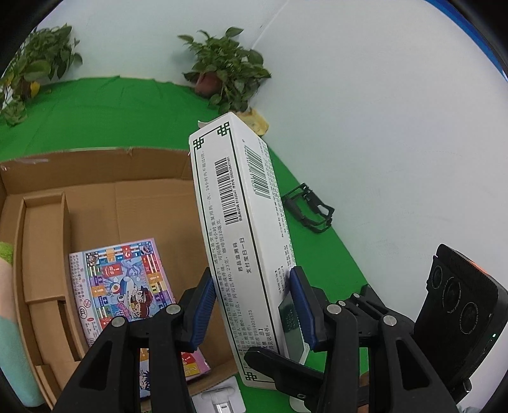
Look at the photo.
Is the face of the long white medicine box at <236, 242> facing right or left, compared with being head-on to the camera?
left
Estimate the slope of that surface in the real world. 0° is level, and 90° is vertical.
66 degrees
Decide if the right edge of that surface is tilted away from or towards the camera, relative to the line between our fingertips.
towards the camera
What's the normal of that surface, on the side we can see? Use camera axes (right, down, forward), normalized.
x=-0.39, y=-0.09, z=-0.92
